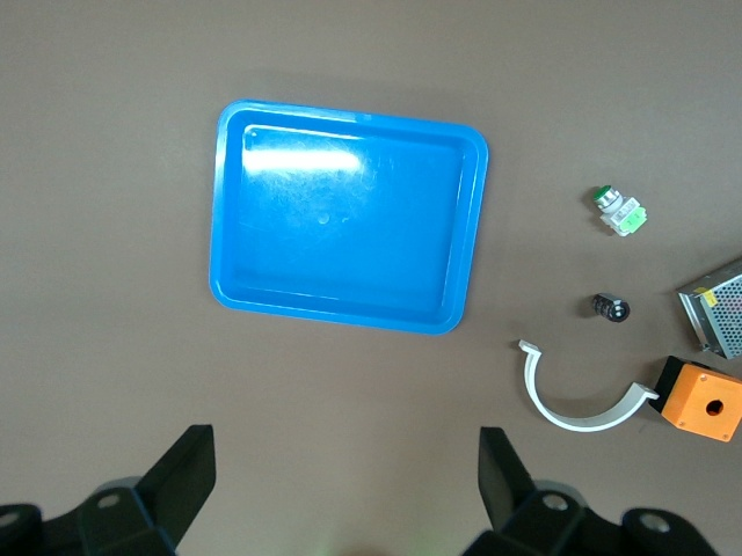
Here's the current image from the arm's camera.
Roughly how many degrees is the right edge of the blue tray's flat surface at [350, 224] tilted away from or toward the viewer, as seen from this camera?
toward the viewer by 5°
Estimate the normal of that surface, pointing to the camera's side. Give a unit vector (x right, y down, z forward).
(-0.04, 0.18, -0.98)
